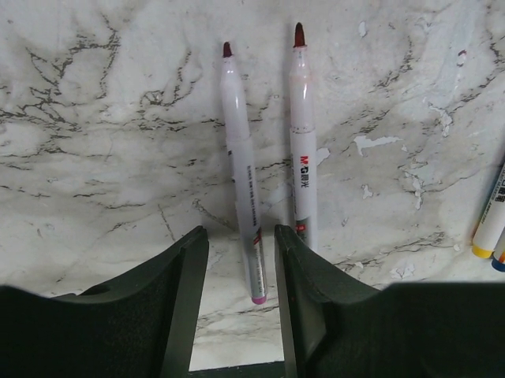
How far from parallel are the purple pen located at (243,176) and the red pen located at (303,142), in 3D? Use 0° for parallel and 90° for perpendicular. 5°.
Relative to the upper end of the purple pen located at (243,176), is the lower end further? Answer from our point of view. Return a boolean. True
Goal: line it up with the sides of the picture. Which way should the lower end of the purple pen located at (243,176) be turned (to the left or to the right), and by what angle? Turn it left by 7°.
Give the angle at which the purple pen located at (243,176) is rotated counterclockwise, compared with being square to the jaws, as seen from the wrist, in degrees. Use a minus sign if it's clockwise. 6
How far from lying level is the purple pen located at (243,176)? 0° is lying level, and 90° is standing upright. 3°.
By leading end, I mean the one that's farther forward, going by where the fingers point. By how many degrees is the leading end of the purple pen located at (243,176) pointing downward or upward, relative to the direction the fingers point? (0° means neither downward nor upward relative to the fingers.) Up by 72°.
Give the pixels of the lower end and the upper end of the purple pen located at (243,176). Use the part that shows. (260,304) and (226,42)
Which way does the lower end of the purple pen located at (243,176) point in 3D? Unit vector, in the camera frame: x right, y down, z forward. (0.10, 0.85, 0.52)
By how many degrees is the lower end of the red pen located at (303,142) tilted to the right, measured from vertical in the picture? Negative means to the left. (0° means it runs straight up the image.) 3
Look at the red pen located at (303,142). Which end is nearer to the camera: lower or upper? Upper.
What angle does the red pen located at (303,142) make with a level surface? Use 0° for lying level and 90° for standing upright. 1°.
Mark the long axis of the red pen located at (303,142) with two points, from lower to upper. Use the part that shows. (308,250) and (297,23)
